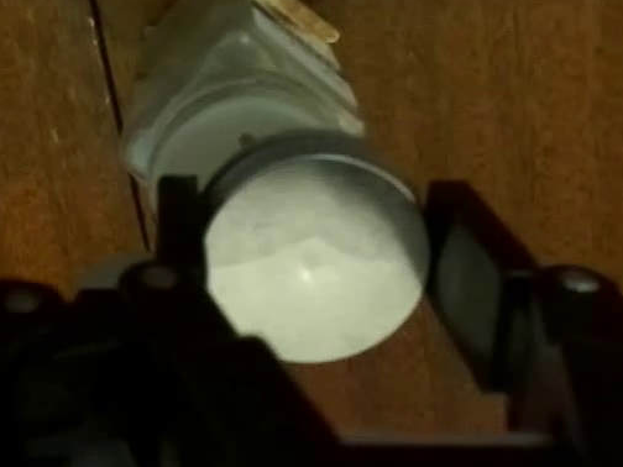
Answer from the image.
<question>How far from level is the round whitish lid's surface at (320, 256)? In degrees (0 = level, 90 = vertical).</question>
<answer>7°</answer>
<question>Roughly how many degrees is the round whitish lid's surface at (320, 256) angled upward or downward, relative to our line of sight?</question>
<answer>downward by 22°</answer>
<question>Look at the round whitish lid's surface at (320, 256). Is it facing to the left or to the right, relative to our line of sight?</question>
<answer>to the right</answer>
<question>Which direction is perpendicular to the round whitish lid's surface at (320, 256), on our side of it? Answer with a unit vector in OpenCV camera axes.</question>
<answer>x=0.13, y=0.35, z=-0.93</answer>
